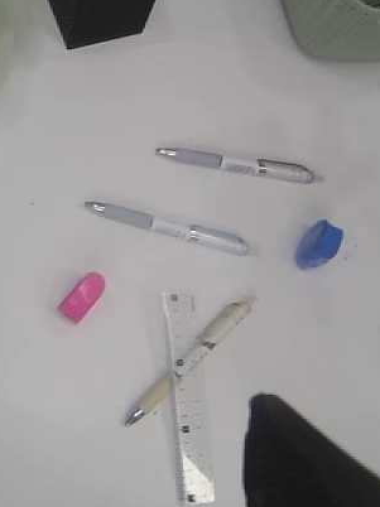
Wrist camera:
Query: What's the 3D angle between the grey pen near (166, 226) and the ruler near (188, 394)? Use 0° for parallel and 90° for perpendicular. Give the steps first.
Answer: Ends: right (250, 248); left (85, 205)
Axis, left to right (right, down, forward): (0.93, 0.24, 0.27)
Other ends: upper (177, 292); lower (199, 505)
Other axis, lower to upper: (-0.10, -0.98, 0.17)
Result: 73°.
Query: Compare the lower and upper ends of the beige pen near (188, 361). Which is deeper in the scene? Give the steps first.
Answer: Ends: lower (126, 425); upper (250, 297)
Axis, upper to lower (right, down, forward): (-0.66, 0.64, -0.40)
Result: Upper.
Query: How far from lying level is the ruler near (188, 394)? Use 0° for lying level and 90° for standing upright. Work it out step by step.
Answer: Ends: lower (199, 505); upper (177, 292)
Axis, upper to lower (right, down, forward): (0.10, 0.98, -0.17)
Up: (0.33, -0.25, -0.91)
Result: 3°.
